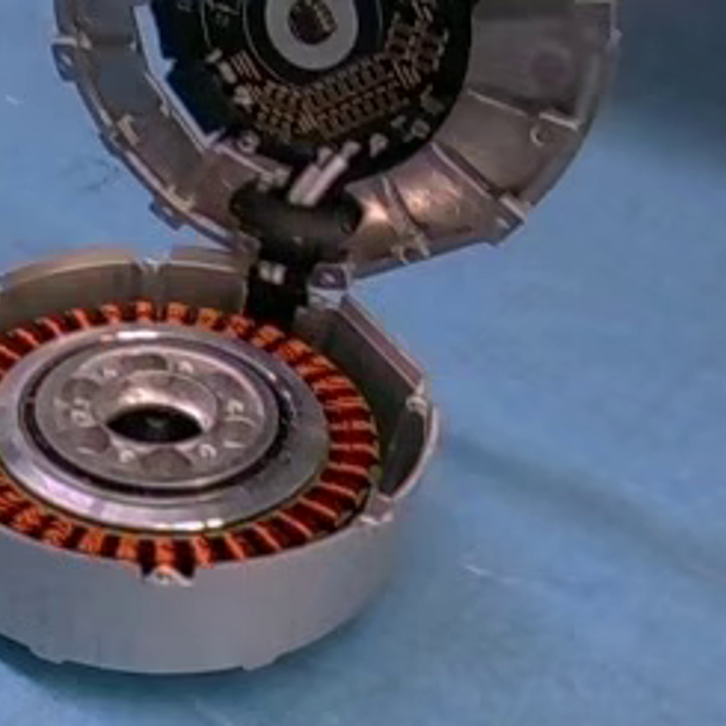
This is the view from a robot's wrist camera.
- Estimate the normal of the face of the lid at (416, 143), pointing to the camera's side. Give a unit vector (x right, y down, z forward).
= x=-0.12, y=0.44, z=-0.89
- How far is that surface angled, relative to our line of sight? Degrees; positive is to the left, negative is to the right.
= 5
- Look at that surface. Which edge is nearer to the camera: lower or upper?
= Upper.
